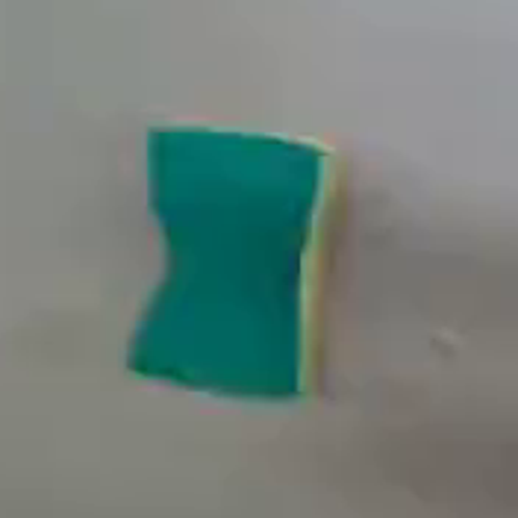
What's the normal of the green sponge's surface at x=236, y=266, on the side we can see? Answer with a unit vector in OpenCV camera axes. x=-0.31, y=0.16, z=-0.94
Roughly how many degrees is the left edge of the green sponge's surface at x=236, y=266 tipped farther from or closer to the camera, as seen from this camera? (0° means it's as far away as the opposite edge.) Farther by 19 degrees
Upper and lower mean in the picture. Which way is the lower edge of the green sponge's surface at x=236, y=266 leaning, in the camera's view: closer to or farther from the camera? Farther
